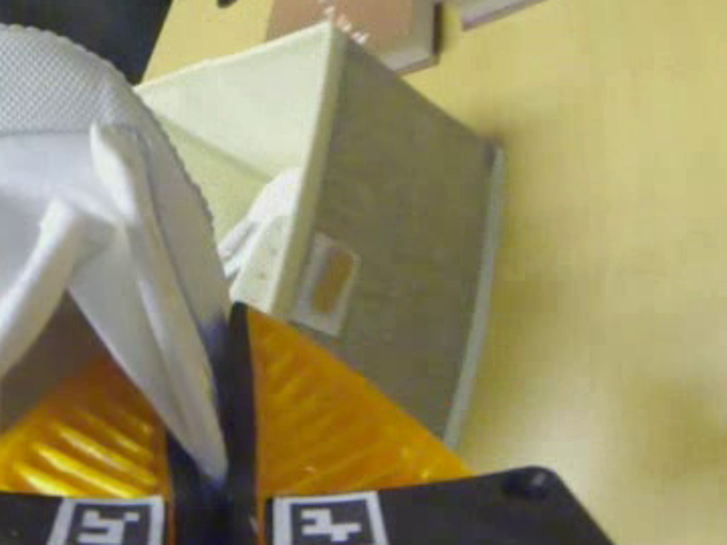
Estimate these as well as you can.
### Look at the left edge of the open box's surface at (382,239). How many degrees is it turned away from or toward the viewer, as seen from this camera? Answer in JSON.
{"direction": "toward", "degrees": 55}

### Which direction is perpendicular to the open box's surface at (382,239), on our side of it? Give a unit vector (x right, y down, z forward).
(0.80, 0.01, -0.60)

